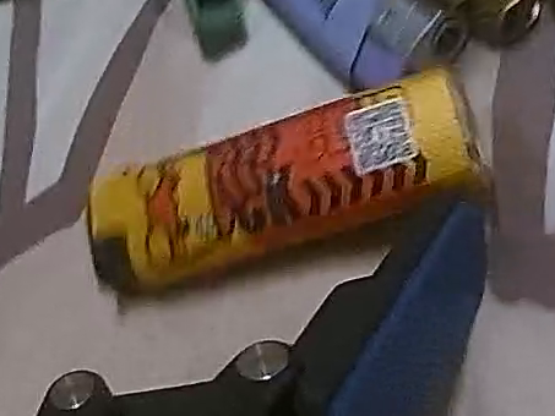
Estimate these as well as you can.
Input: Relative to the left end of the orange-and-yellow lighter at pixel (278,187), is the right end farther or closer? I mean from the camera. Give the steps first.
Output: Ends: right (471,116); left (90,255)
Axis, left to right (right, down, forward): (0.87, -0.32, -0.38)
Result: closer
